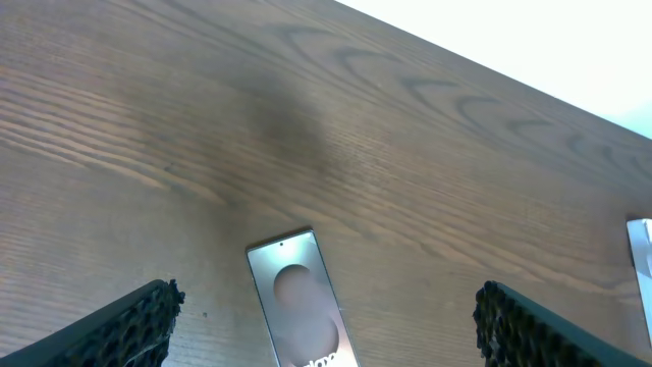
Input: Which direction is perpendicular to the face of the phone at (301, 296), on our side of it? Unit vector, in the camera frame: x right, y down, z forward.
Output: (0.32, -0.25, -0.91)
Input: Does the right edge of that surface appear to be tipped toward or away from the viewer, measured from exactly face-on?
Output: away from the viewer
